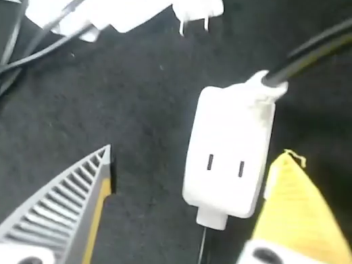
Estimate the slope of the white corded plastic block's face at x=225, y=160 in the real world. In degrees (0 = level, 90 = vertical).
5°
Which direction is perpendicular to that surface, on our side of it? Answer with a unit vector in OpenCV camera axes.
(-0.27, -0.09, -0.96)
